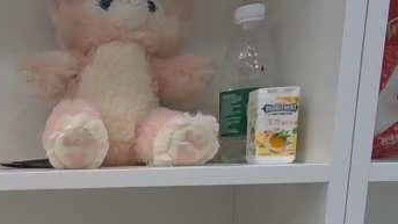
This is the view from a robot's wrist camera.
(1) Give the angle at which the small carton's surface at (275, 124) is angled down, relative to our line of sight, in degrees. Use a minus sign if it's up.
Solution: -3
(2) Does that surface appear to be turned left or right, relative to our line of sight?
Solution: Right.
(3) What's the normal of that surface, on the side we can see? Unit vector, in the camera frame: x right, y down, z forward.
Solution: [0.16, -0.08, -0.98]
